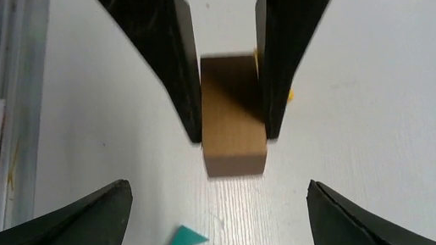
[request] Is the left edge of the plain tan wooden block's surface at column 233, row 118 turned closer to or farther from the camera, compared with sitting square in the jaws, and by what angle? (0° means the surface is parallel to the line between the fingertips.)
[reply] closer by 3 degrees
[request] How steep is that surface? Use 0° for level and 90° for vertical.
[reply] 11 degrees
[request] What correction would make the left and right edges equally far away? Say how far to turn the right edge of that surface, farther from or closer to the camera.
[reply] turn it closer to the camera by 3 degrees
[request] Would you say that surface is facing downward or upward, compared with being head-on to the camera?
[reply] up
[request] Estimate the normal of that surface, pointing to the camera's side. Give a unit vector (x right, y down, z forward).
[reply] (0.01, -0.46, -0.89)
